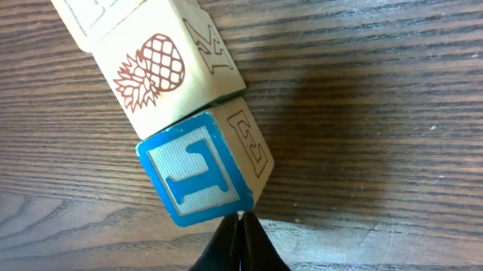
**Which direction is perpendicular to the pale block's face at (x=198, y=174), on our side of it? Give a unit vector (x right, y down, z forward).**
(-0.24, 0.26, -0.93)

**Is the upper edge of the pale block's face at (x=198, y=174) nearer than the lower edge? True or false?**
True.

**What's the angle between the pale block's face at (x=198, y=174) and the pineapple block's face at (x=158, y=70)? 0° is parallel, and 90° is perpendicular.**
1 deg.

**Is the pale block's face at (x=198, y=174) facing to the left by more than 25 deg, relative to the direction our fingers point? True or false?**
False.

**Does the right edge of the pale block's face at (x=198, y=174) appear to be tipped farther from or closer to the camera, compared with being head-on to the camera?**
Closer to the camera.

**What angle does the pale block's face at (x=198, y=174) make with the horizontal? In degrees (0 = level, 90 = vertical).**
3 deg.

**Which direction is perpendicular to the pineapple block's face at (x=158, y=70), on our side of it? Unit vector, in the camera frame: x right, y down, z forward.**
(-0.23, 0.26, -0.94)

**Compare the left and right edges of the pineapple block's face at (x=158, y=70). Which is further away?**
The left edge.

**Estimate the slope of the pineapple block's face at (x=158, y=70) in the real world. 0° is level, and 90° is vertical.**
4 deg.

